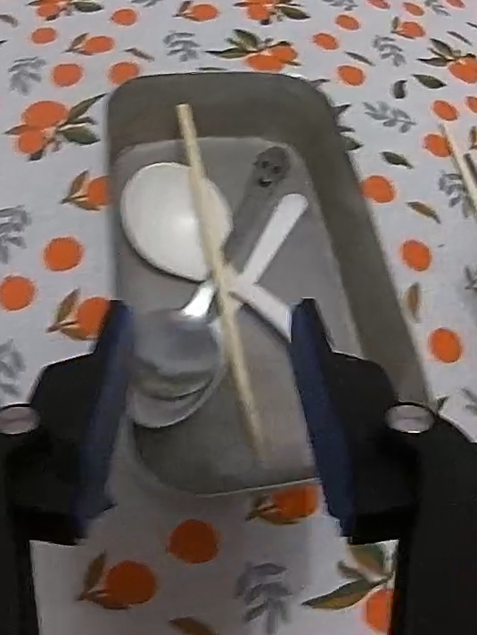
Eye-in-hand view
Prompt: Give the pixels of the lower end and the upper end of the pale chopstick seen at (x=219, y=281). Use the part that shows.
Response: (x=259, y=458) and (x=180, y=103)

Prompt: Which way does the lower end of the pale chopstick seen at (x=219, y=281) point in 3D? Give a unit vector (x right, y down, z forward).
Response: [0.22, 0.97, -0.14]

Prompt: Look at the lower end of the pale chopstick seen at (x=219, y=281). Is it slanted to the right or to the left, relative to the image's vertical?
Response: To the right.

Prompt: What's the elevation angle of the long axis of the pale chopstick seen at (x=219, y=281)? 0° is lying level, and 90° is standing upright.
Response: 12°.

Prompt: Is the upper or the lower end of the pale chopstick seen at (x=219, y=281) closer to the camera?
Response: The lower end.

